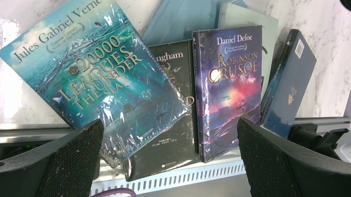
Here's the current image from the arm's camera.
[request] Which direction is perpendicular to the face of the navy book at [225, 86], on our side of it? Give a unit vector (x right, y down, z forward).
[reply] (0.56, 0.20, -0.80)
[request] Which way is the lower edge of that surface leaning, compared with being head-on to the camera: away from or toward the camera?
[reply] Away.
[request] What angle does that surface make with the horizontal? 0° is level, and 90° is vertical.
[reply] 6°.
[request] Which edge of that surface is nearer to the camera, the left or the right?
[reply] Left.
